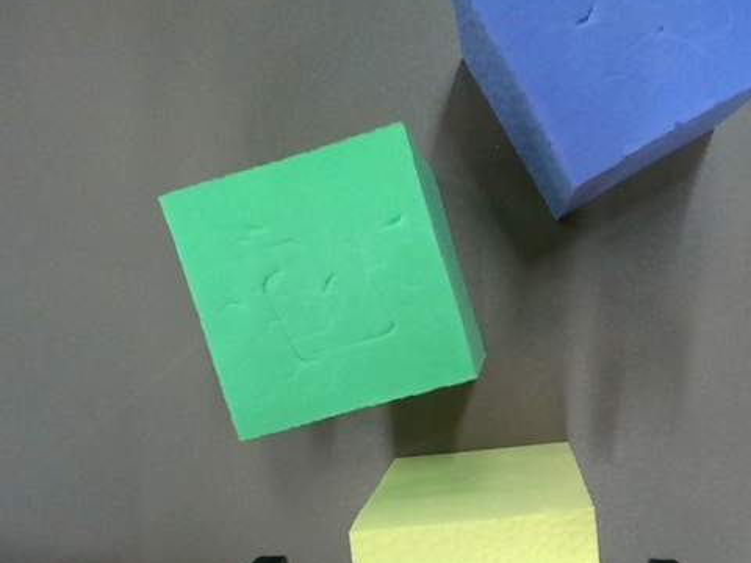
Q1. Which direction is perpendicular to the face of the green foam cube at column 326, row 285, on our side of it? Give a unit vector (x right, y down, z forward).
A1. [-0.21, -0.01, -0.98]

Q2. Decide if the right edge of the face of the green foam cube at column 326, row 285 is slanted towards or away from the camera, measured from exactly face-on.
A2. towards

